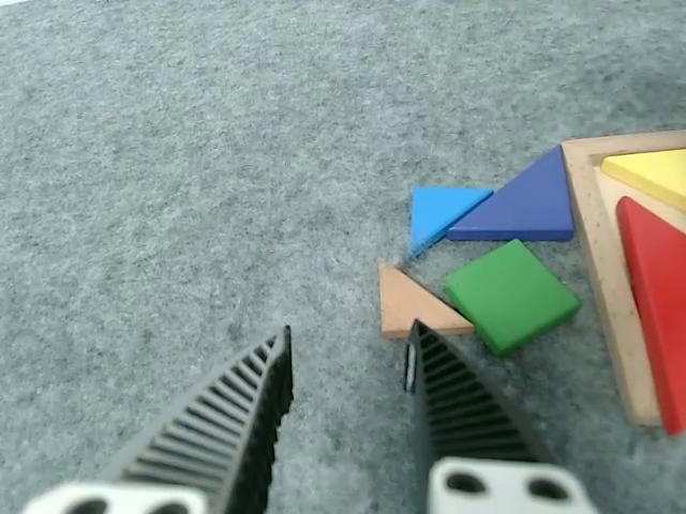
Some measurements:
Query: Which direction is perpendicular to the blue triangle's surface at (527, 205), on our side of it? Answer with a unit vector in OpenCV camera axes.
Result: x=-0.08, y=-0.56, z=-0.83
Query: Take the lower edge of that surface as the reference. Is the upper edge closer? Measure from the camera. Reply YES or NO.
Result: NO
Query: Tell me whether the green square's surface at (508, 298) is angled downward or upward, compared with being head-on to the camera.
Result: Upward.
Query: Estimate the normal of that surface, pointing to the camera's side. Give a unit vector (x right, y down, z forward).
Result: x=-0.09, y=-0.42, z=-0.90
